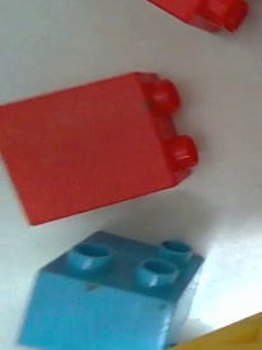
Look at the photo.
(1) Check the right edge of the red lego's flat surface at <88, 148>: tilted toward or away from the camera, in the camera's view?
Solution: Toward.
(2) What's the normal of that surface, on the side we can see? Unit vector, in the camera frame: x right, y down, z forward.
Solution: [-0.32, 0.18, -0.93]
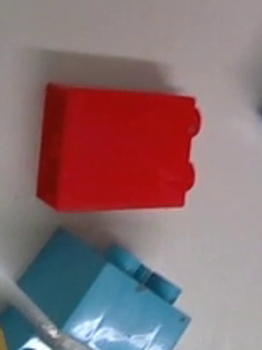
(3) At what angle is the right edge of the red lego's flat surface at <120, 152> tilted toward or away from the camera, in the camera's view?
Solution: 26° away.
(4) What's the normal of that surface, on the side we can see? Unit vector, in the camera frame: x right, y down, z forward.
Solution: [0.45, 0.20, -0.87]
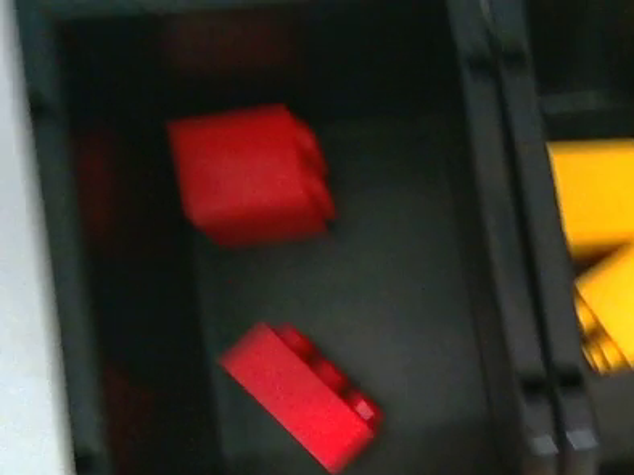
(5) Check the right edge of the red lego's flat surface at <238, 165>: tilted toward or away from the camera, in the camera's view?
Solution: Toward.
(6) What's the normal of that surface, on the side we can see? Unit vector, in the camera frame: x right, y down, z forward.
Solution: [-0.17, -0.29, -0.94]
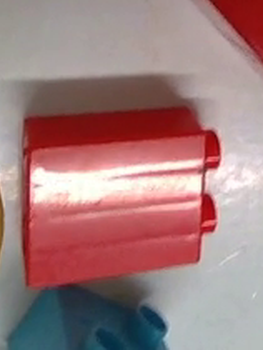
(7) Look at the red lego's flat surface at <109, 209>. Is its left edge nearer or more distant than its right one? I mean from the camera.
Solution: Nearer.
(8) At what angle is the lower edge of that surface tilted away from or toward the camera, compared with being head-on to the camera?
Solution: 29° away.
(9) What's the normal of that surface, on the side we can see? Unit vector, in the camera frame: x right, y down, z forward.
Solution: [0.22, 0.44, -0.87]
